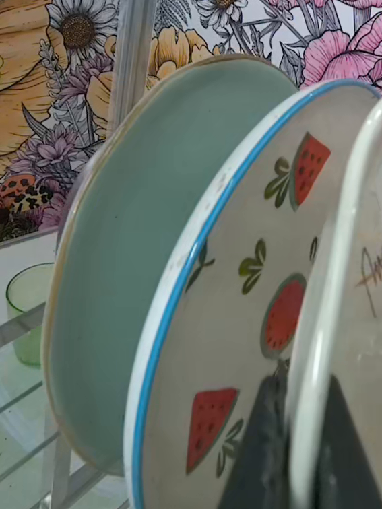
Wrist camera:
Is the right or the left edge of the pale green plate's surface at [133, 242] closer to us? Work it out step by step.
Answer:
Normal (right, down, forward): x=0.72, y=0.30, z=-0.62
Result: left
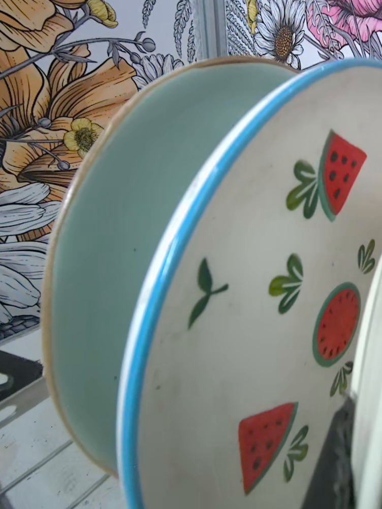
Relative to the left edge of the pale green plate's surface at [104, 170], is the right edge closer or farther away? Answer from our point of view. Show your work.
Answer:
Normal (right, down, forward): x=0.41, y=0.16, z=-0.90
Result: farther away
